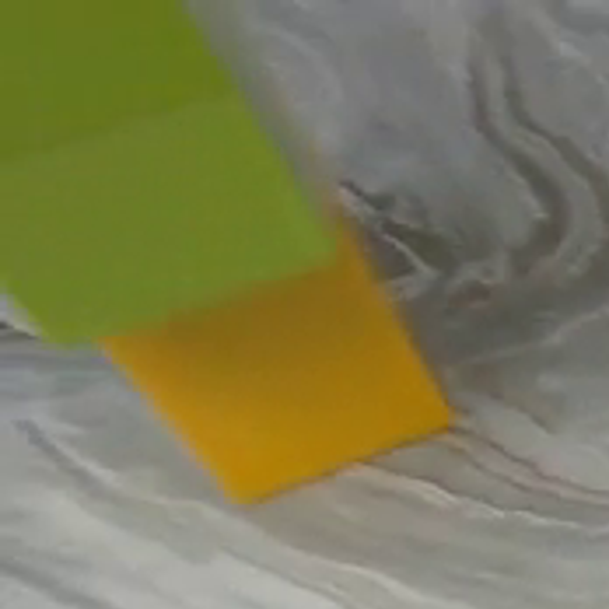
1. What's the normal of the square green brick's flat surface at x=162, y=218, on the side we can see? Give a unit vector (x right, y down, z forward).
[0.16, 0.56, -0.82]
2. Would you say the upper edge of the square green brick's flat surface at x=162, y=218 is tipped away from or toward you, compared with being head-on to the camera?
toward
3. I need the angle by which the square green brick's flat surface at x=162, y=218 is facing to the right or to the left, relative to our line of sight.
7° right
